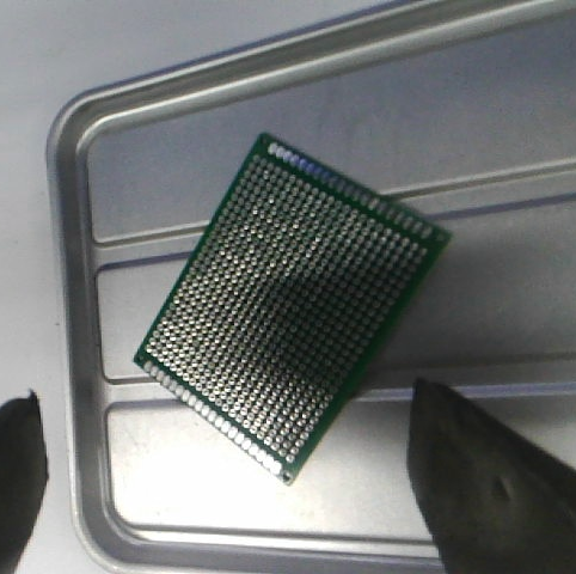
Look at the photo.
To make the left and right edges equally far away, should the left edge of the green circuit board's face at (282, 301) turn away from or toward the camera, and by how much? Turn it 17° toward the camera.
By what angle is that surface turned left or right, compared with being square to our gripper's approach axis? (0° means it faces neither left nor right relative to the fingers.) 24° left.
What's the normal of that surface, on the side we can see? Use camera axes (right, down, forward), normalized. x=-0.28, y=-0.03, z=-0.96
